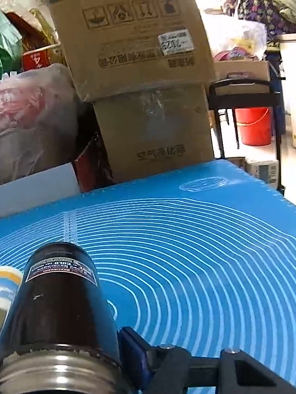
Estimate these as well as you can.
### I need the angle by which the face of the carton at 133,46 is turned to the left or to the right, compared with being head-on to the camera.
8 deg right

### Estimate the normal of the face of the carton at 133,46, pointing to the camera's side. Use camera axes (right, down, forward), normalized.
x=0.15, y=0.40, z=-0.90

